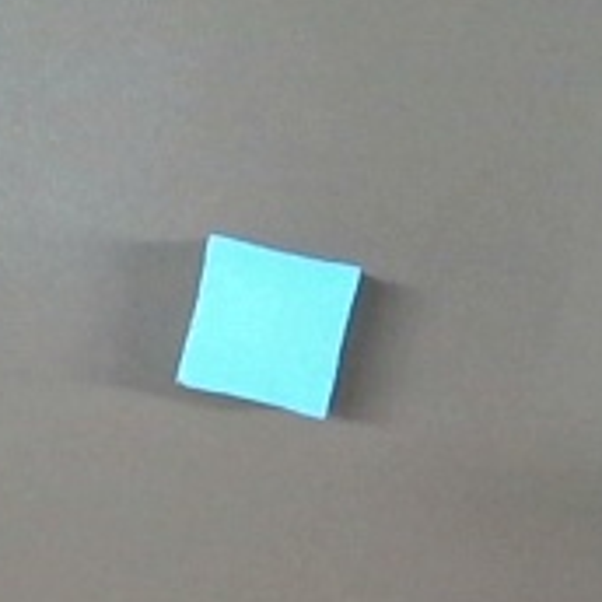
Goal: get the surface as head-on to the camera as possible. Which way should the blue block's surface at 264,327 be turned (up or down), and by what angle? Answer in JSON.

{"turn": "up", "degrees": 1}

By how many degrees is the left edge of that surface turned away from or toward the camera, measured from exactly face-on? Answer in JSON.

{"direction": "away", "degrees": 1}

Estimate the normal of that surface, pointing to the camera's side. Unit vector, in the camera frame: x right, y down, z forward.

[0.00, -0.01, -1.00]

